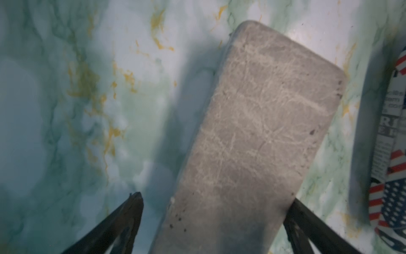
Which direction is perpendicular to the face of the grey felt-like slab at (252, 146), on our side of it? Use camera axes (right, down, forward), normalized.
(-0.02, 0.16, -0.99)

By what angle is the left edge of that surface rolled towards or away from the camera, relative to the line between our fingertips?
Towards the camera by 1°

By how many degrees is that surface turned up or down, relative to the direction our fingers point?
Up by 20°

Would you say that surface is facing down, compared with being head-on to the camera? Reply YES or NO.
YES

